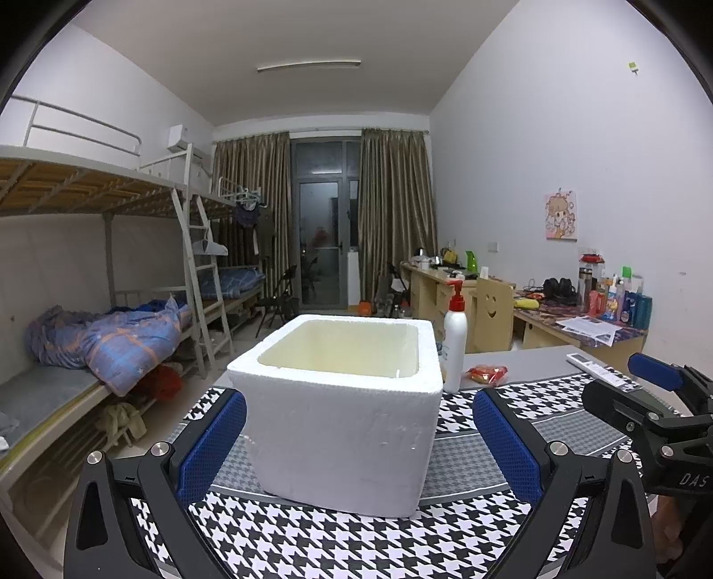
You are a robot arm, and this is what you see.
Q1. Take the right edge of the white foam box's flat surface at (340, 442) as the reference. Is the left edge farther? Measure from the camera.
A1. Yes.

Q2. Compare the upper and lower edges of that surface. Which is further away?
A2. Lower.

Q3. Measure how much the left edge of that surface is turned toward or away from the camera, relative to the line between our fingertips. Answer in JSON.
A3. {"direction": "away", "degrees": 12}

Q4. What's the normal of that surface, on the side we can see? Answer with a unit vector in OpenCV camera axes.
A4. [-0.20, 0.16, -0.97]

